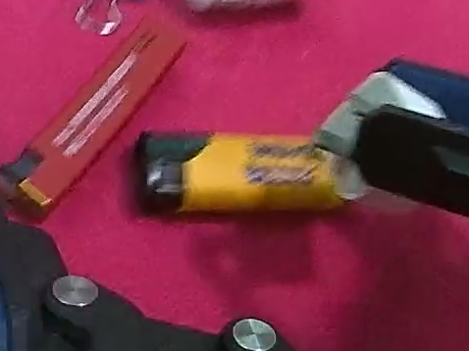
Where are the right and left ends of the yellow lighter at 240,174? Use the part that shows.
345,173 and 133,173

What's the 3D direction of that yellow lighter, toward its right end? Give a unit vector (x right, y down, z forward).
(0.88, 0.02, 0.48)

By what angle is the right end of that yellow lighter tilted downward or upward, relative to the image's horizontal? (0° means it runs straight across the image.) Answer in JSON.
{"direction": "none", "degrees": 0}

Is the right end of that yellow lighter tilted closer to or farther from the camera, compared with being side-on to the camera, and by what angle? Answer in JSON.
{"direction": "farther", "degrees": 30}

